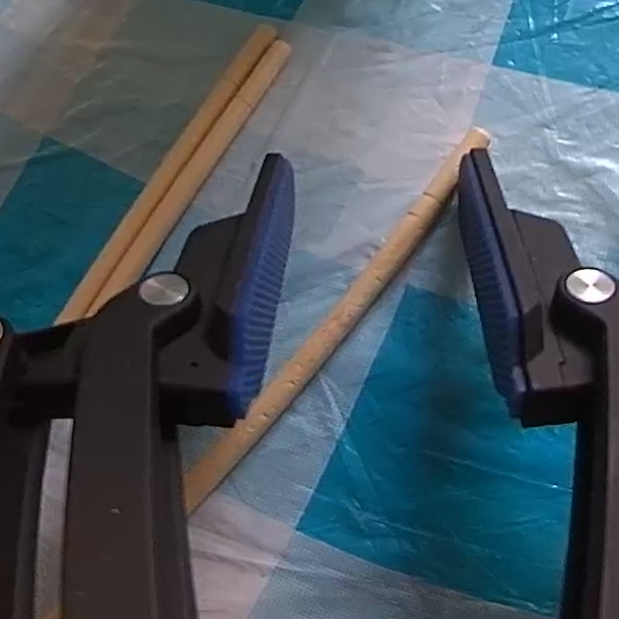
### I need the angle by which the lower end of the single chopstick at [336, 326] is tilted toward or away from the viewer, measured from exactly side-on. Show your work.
Ends: lower [178, 506]; upper [484, 130]
Axis, upper to lower (right, down, forward): (-0.62, 0.78, -0.03)
Result: 2° toward

